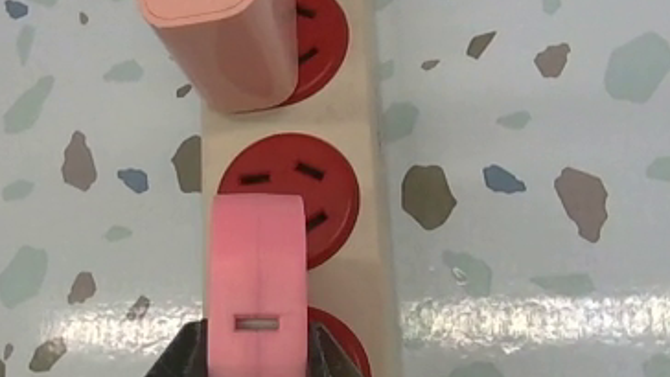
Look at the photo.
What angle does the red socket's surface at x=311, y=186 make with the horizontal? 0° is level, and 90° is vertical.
2 degrees
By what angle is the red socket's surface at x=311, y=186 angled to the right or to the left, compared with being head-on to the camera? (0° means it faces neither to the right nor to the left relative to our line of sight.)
12 degrees to the left
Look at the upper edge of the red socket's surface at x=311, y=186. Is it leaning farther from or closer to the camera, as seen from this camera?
farther from the camera
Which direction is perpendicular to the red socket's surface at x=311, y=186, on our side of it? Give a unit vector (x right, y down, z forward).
[-0.17, -0.34, -0.93]
